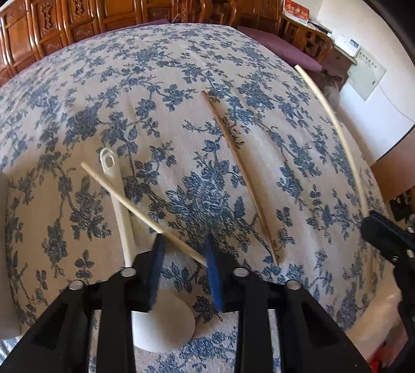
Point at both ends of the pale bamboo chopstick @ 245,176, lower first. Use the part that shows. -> 276,265 and 202,91
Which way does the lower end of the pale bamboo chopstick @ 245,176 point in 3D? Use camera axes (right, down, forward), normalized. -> x=0.30, y=0.89, z=-0.35
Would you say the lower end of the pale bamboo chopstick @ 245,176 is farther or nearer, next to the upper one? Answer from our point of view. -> Nearer.
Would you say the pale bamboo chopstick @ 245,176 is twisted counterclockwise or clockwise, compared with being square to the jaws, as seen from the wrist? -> CCW.
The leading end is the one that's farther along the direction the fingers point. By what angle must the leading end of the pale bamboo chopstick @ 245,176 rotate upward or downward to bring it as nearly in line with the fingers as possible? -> Turn it down by 54 deg.
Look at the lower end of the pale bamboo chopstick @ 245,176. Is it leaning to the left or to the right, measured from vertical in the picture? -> Right.
